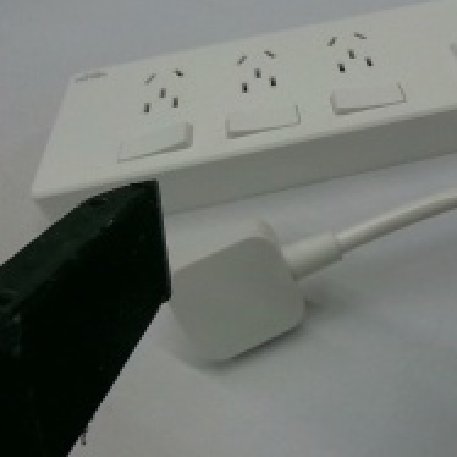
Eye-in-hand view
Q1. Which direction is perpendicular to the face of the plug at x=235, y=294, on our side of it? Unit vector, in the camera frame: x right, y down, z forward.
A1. x=0.07, y=0.38, z=-0.92

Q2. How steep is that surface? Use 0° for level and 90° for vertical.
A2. 65°

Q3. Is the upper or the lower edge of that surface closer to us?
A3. The upper edge

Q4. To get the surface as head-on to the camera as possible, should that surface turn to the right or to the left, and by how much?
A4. Turn it 6° to the left

